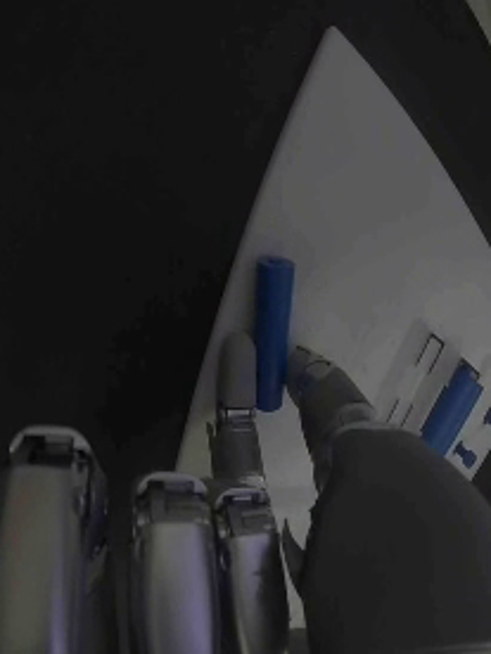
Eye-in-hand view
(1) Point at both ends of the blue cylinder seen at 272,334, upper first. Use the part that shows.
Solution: 276,257 and 268,411
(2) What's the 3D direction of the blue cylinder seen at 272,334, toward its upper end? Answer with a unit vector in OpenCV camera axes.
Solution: x=0.01, y=-0.92, z=-0.40
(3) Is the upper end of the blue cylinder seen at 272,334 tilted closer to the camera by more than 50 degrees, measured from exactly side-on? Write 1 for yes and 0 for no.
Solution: 0
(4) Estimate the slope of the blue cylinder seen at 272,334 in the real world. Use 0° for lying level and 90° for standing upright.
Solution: 4 degrees
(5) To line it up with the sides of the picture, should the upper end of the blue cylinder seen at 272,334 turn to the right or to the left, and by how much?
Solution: turn it 3 degrees to the left
